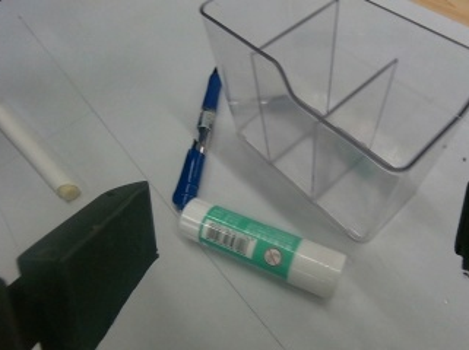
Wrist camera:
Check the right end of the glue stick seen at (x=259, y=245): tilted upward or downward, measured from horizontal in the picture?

Down.

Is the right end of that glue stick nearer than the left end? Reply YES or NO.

YES

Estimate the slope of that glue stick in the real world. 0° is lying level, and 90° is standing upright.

1°.

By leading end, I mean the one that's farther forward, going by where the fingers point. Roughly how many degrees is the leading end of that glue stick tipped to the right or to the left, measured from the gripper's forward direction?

Left by 70°.

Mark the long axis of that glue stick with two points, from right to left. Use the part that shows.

(x=338, y=278) and (x=182, y=212)

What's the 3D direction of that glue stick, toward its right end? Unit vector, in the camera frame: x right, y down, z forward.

[0.87, 0.32, -0.36]

